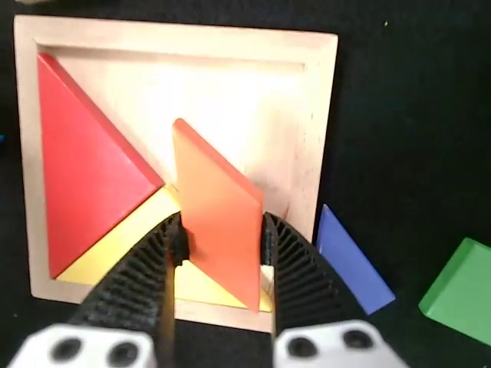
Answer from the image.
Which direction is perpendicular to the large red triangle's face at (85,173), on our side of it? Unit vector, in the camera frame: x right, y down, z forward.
x=-0.13, y=0.22, z=-0.97
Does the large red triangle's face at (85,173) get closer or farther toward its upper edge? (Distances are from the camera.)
closer
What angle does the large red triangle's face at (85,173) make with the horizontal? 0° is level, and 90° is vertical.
2°
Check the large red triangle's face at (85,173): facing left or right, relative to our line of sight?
left
